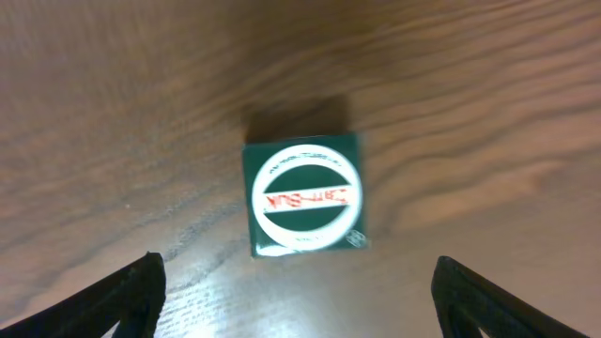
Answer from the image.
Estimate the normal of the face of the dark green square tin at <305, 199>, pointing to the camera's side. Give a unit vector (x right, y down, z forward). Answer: [0.10, 0.14, -0.99]
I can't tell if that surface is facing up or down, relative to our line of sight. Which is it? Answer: down
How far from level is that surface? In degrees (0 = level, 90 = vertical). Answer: 1°
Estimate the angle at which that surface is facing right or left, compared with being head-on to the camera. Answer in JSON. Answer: {"direction": "right", "degrees": 7}
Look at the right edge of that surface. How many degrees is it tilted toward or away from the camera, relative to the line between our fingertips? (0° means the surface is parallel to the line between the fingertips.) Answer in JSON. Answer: {"direction": "away", "degrees": 5}
